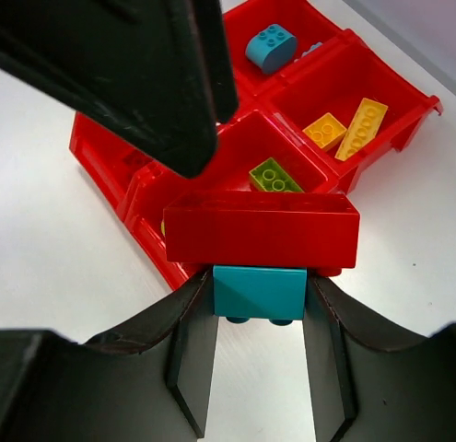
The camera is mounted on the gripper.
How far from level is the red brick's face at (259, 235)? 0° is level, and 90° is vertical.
38°
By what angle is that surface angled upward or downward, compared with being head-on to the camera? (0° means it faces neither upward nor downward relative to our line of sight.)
downward by 18°
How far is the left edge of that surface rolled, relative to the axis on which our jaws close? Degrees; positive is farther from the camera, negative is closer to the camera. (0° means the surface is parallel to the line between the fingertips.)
2
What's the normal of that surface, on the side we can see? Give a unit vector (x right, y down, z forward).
(-0.14, 0.27, -0.95)
